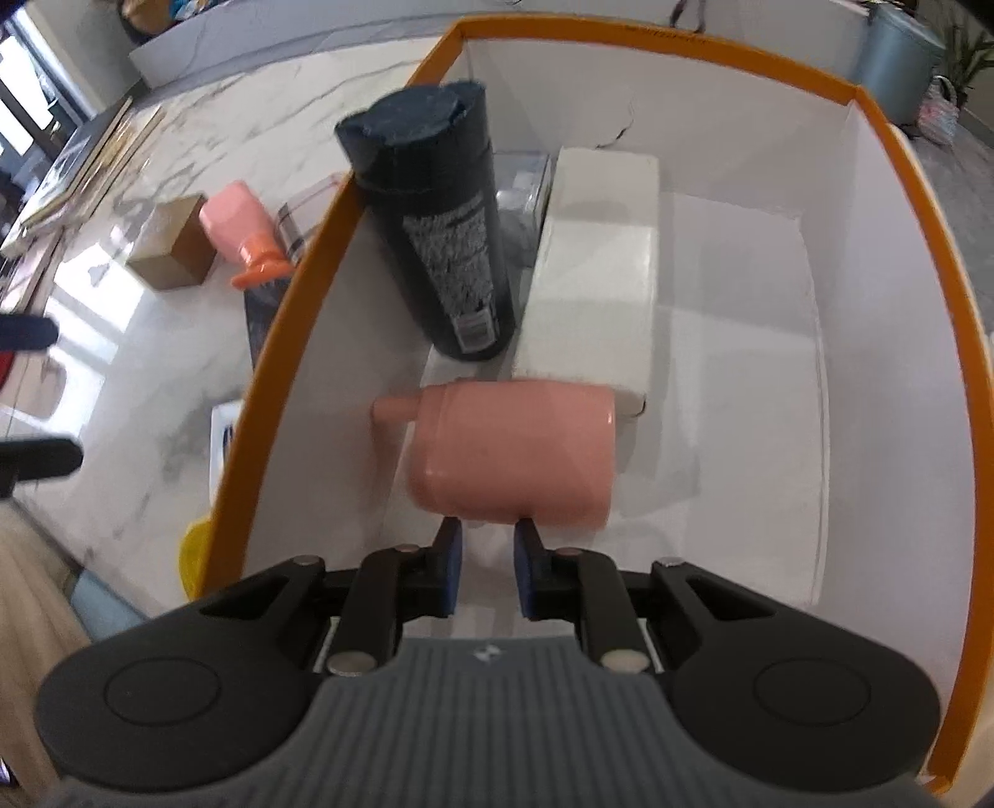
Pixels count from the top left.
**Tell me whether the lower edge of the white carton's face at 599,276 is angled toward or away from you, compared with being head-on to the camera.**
Toward

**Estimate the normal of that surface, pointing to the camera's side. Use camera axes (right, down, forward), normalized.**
x=-0.09, y=-0.35, z=-0.93

